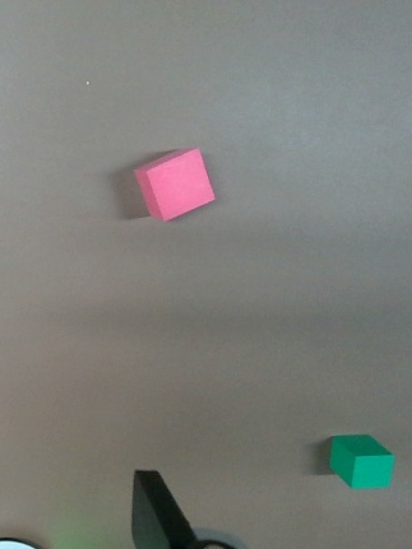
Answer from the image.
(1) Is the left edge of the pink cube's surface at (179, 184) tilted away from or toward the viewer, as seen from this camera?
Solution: toward the viewer
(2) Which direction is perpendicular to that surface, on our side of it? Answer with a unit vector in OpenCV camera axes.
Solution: (0.29, 0.22, -0.93)
